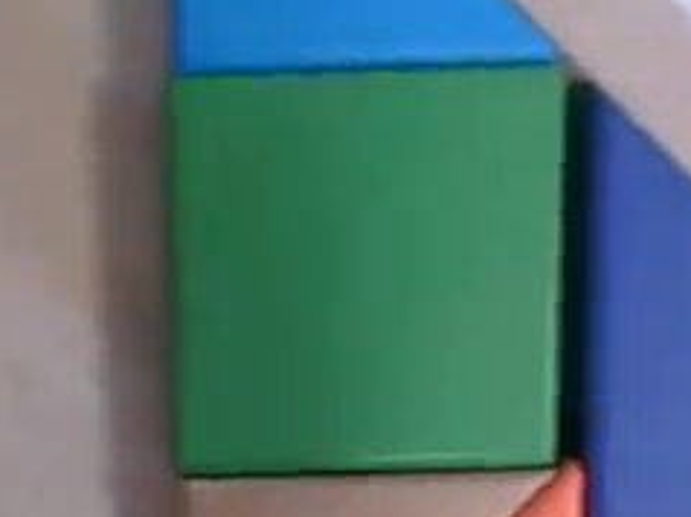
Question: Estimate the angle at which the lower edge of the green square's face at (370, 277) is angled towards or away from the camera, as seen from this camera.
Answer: 3° towards

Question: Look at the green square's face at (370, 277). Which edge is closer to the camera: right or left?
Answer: Left

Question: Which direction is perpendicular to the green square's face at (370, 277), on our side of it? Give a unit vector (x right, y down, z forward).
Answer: x=0.13, y=-0.06, z=-0.99

